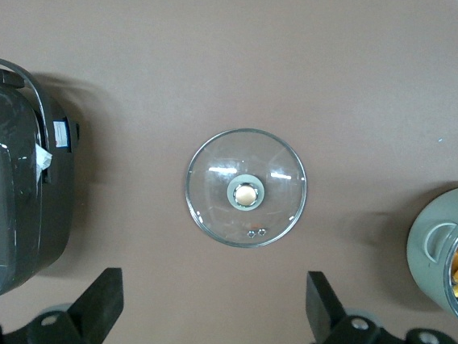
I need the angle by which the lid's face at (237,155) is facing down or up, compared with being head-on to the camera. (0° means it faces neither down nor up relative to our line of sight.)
4° down
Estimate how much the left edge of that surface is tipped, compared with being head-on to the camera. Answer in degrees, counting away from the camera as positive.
1
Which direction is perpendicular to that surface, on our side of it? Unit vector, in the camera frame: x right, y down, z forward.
(-0.04, 0.12, -0.99)
